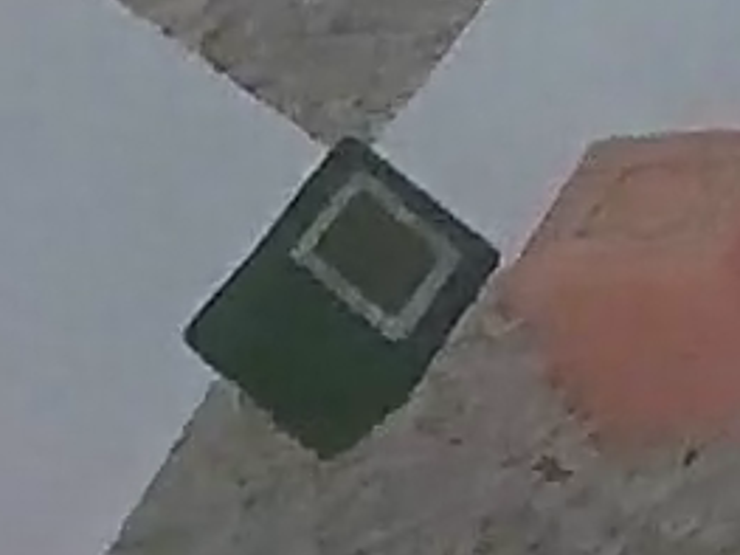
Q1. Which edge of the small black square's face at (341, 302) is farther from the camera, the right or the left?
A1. Left.

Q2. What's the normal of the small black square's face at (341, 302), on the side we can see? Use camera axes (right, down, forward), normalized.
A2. (-0.26, -0.20, -0.94)

